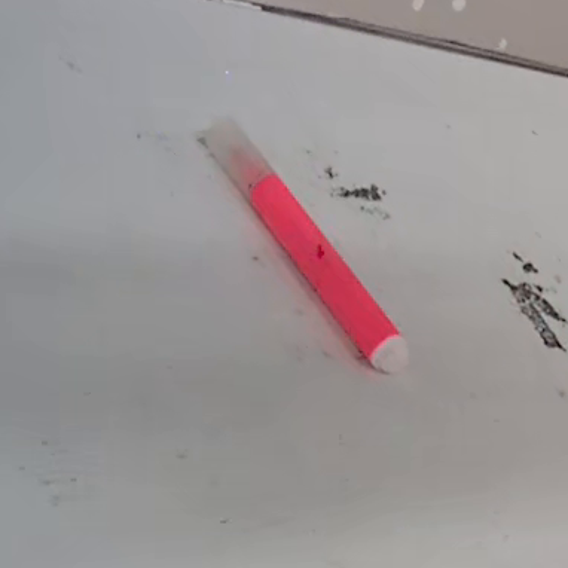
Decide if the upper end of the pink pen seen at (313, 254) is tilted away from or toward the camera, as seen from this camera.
away from the camera

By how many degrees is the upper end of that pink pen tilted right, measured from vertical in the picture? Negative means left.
-37

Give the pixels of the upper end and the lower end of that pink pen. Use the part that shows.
(214, 124) and (401, 369)

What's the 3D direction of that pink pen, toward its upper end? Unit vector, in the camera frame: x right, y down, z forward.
x=-0.42, y=-0.58, z=0.70

